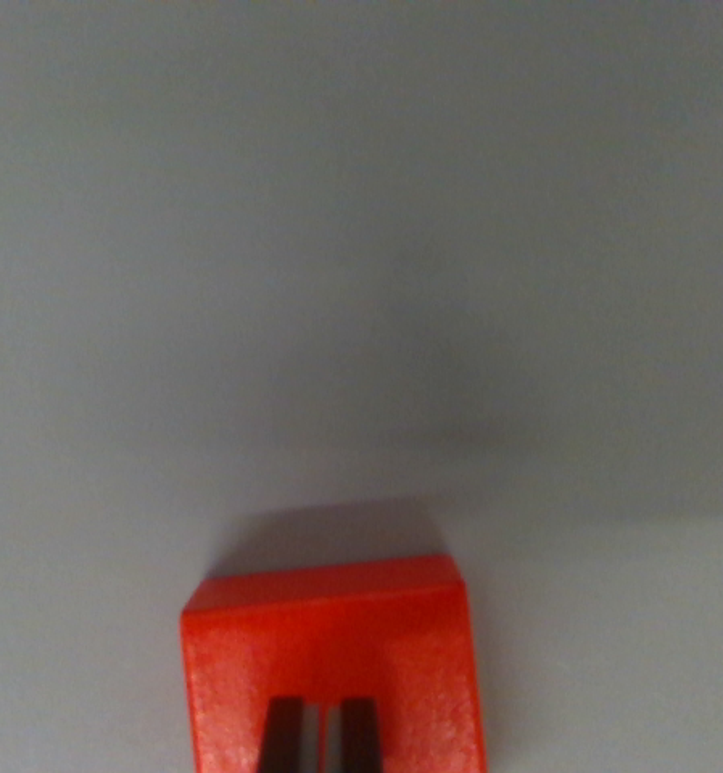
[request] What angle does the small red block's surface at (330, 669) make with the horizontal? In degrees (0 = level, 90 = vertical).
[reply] 1 degree
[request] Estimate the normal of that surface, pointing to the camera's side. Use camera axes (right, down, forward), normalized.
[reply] (0.02, 0.03, -1.00)
